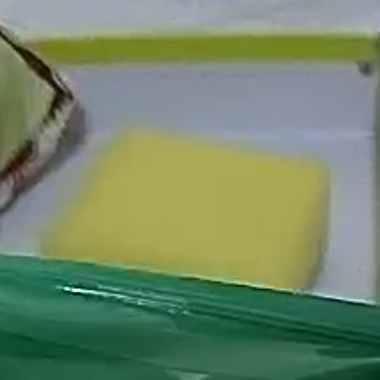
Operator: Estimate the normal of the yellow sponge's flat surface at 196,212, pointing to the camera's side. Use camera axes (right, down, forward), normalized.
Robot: [-0.11, -0.74, -0.67]
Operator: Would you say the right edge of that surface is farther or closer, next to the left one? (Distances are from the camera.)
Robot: closer
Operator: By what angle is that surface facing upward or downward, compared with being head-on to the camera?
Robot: up by 47 degrees
